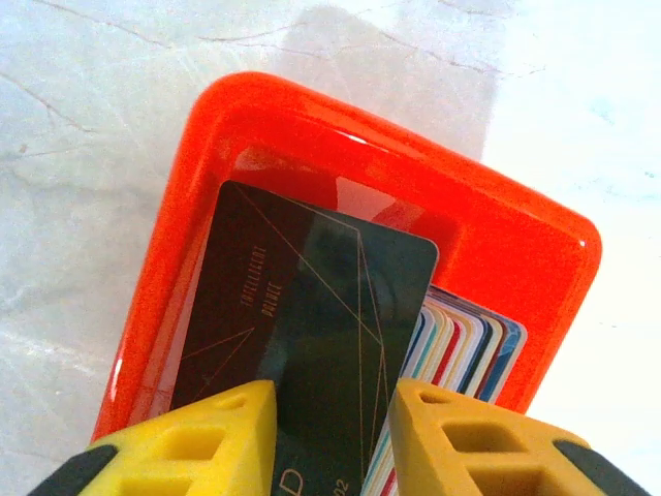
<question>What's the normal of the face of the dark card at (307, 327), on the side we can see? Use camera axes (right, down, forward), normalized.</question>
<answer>(-0.14, 0.09, -0.99)</answer>
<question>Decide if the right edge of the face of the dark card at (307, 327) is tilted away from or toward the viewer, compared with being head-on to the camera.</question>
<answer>toward the viewer</answer>
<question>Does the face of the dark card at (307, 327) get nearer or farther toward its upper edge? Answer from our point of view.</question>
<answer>nearer</answer>
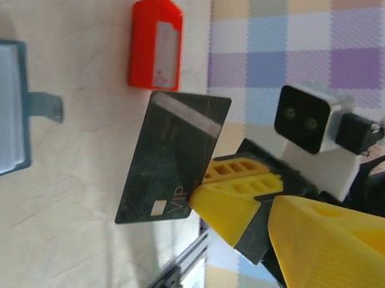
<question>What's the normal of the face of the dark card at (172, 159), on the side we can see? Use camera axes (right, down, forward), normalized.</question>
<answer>(0.52, 0.51, -0.69)</answer>
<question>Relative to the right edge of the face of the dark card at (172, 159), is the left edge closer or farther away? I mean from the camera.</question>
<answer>closer</answer>
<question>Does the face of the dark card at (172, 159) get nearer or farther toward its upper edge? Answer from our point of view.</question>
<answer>nearer</answer>
